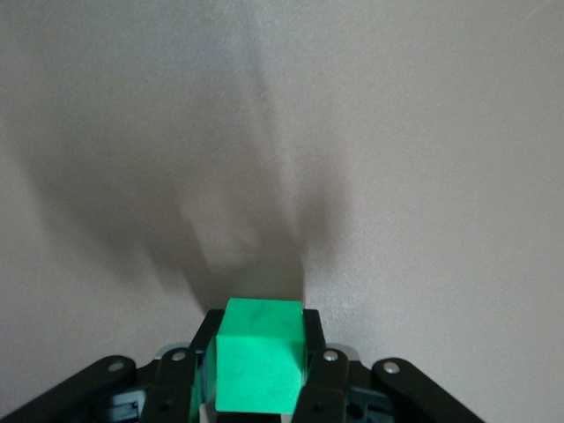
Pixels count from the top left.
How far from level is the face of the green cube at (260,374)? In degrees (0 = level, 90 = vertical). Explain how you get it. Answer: Normal (right, down, forward): [0.00, 0.05, -1.00]
Up: [0.03, 0.24, -0.97]
Result: 11 degrees
